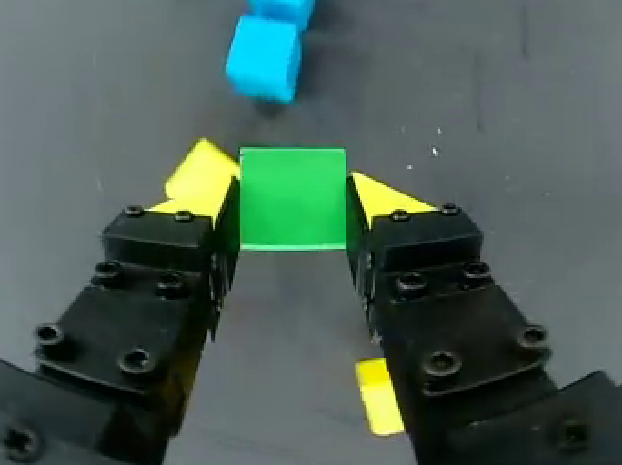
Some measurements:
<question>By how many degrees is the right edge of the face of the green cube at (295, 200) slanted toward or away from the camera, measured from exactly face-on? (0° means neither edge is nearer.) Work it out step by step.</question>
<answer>Normal (right, down, forward): (0.09, 0.06, -0.99)
Result: 3° away from the camera</answer>
